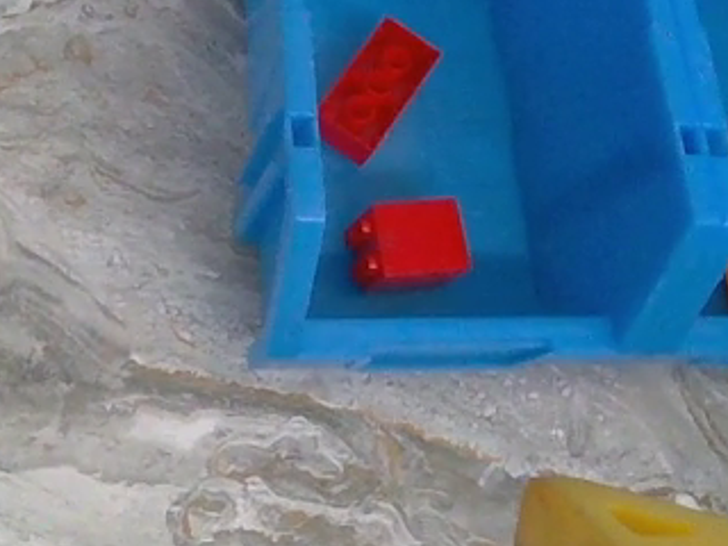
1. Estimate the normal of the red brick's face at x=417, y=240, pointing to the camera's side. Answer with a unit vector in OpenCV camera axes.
(0.28, -0.23, -0.93)
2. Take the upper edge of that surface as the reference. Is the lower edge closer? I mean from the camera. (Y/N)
Y
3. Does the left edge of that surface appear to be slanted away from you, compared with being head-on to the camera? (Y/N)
N
